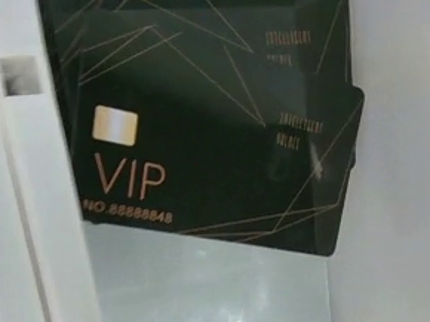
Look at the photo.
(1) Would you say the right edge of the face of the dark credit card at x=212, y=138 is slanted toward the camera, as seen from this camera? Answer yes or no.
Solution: No.
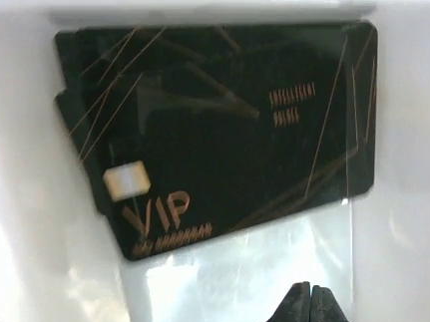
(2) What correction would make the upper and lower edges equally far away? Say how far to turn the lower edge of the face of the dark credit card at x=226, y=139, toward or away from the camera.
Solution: Turn it 8° toward the camera.
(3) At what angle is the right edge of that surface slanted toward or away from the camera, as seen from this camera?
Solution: 6° away.
